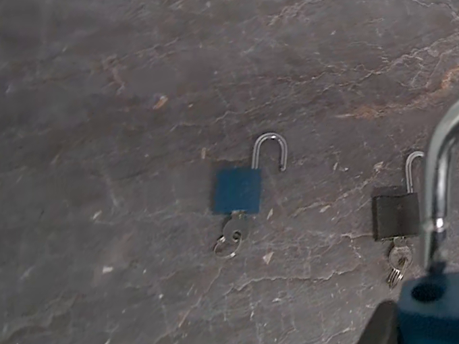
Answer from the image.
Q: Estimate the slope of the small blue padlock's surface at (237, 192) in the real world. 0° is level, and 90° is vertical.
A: 4°
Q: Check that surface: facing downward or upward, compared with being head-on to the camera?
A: up
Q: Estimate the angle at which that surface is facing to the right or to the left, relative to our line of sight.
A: 3° right
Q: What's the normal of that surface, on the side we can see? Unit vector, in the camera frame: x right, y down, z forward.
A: x=0.03, y=-0.18, z=-0.98
